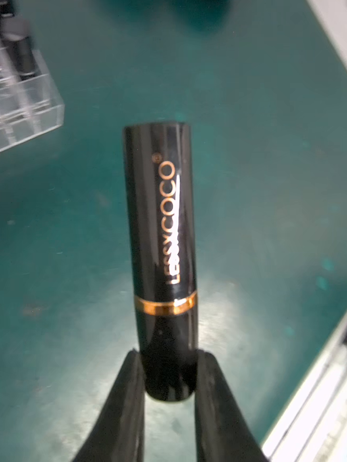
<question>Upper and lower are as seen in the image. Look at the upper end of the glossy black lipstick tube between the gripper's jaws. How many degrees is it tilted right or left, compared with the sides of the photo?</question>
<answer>Left by 4 degrees</answer>
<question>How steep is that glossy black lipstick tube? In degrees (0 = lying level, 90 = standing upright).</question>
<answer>17 degrees</answer>
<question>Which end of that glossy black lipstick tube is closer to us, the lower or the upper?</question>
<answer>The upper end</answer>
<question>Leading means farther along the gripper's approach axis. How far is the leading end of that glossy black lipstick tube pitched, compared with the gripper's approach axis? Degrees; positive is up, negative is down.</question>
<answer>72</answer>
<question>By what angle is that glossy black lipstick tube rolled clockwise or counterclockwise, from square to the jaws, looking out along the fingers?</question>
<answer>Counterclockwise by 4 degrees</answer>
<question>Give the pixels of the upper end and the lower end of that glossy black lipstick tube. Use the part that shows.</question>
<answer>x=154, y=122 and x=172, y=401</answer>
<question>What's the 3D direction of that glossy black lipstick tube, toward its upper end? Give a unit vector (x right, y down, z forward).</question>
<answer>[-0.06, -0.98, -0.19]</answer>
